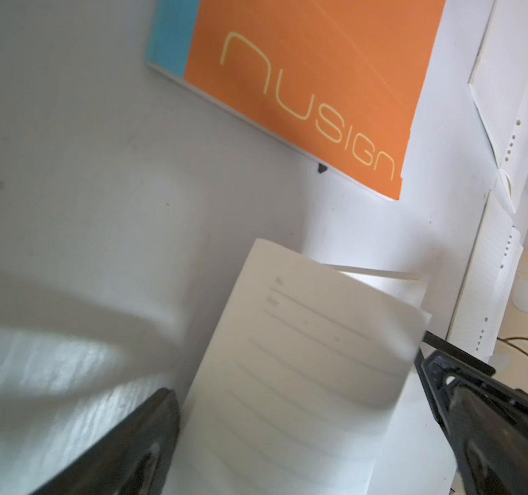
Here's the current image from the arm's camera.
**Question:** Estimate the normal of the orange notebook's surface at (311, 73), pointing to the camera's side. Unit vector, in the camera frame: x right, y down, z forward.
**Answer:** [0.54, 0.19, -0.82]

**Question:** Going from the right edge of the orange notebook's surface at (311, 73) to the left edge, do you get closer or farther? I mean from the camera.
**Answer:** Closer.

